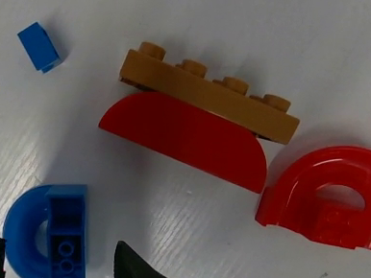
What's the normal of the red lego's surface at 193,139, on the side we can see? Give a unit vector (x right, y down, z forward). [0.19, 0.08, -0.98]
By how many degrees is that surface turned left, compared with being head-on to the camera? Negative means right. -12
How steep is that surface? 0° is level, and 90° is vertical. 1°
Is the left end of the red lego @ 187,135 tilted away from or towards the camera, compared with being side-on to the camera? towards the camera
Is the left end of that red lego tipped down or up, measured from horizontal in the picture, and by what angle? 24° up
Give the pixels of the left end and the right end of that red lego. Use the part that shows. 109,101 and 272,172
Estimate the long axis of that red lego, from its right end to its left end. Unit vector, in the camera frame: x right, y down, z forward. [-0.89, -0.42, -0.21]
